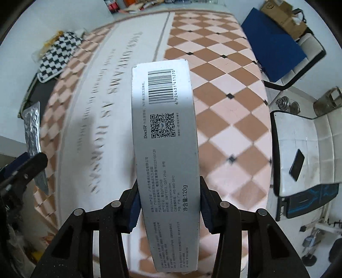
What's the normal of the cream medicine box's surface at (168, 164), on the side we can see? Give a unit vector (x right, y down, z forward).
[-0.04, -0.01, -1.00]

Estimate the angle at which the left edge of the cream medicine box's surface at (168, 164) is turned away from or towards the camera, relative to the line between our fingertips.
3 degrees away

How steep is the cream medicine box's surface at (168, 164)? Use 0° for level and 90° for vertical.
14 degrees

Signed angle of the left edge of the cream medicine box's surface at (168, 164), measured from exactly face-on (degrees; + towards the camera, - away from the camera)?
-3

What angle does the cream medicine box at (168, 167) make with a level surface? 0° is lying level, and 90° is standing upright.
13 degrees

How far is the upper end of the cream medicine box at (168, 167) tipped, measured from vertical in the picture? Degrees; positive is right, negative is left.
-4

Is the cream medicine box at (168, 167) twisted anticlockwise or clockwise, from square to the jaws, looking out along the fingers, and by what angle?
4 degrees anticlockwise

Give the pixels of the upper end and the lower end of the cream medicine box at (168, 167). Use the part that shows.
(161, 59) and (176, 272)

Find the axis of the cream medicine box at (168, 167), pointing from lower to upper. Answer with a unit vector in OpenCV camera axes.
[-0.06, -1.00, 0.01]

